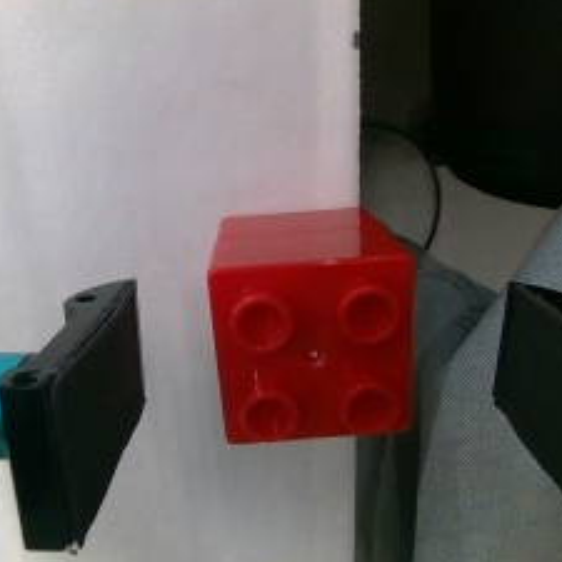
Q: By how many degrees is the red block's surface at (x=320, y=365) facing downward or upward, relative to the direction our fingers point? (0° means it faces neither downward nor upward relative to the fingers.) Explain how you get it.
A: Normal (right, down, forward): (0.01, 0.23, -0.97)
Fingers: (-0.02, -0.29, 0.96)
Result: 3° up
